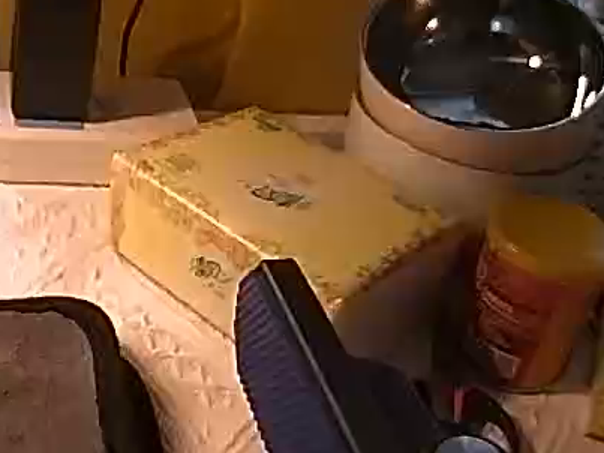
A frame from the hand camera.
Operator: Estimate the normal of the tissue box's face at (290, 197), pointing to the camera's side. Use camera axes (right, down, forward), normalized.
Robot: (0.19, -0.81, -0.55)
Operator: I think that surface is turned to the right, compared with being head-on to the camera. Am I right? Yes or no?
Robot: Yes.
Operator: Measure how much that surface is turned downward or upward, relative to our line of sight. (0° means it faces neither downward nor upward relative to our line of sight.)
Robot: 57° upward.
